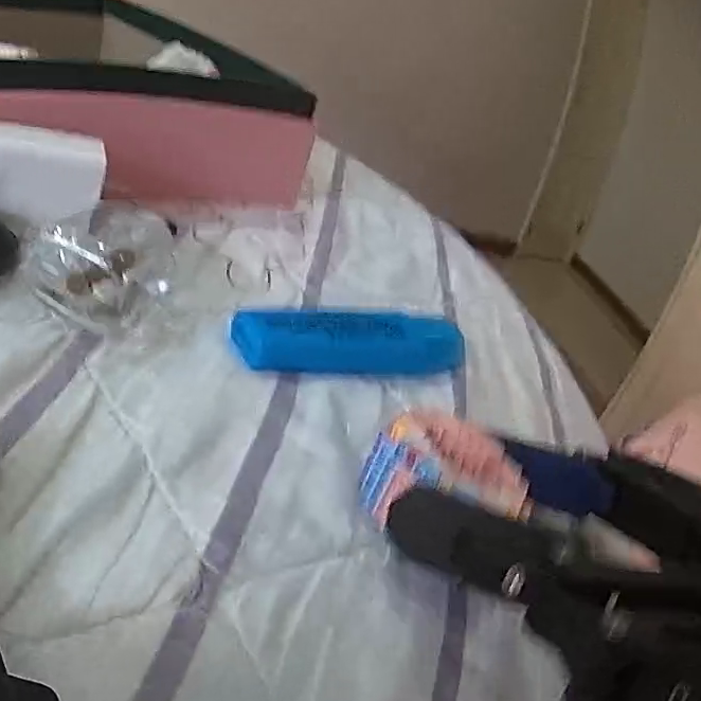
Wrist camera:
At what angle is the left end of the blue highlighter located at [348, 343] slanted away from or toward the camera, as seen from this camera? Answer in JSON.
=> {"direction": "toward", "degrees": 41}
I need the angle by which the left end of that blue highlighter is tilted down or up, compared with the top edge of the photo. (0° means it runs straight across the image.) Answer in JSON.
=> {"direction": "up", "degrees": 2}
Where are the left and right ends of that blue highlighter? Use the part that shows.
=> [230, 341] and [464, 348]
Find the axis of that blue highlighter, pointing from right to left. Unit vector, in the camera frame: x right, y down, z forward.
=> (-0.77, 0.00, -0.64)
